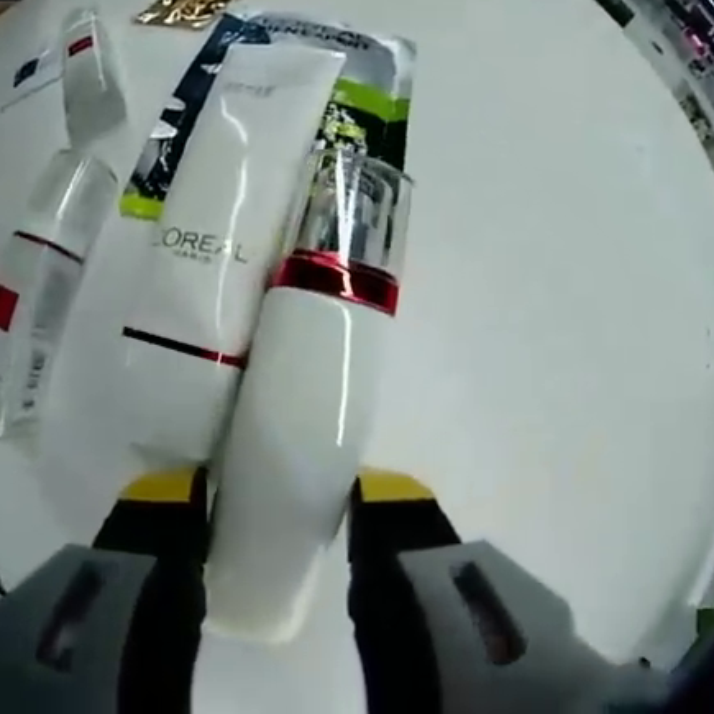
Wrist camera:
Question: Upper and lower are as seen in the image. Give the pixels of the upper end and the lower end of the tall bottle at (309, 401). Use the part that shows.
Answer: (371, 157) and (229, 636)

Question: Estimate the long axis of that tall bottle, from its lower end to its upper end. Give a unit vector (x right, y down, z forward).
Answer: x=0.25, y=-0.96, z=0.09

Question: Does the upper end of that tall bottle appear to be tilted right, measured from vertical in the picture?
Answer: yes

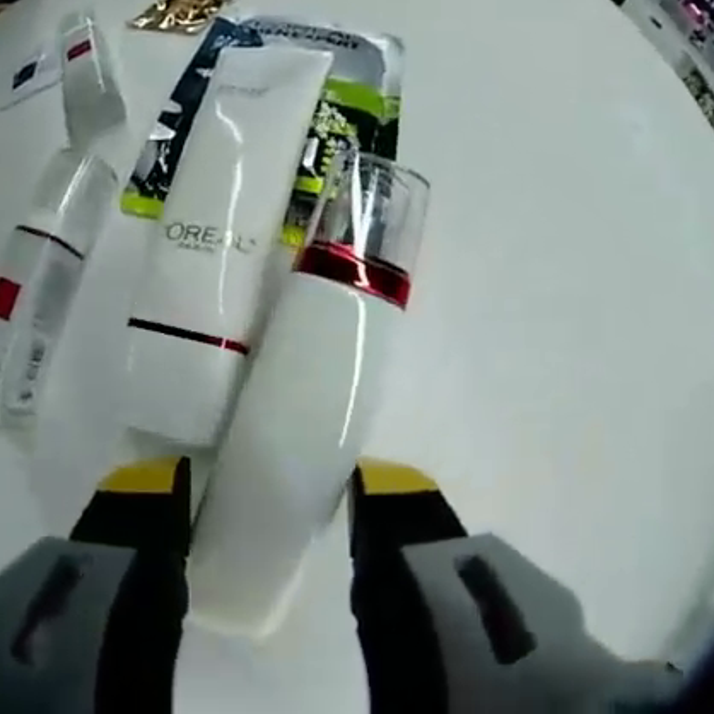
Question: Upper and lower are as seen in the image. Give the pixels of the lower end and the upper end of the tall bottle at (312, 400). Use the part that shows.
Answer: (211, 628) and (389, 159)

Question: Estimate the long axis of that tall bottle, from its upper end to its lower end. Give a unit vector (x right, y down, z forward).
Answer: x=-0.31, y=0.94, z=-0.14

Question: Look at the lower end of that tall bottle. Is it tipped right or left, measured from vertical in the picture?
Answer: left

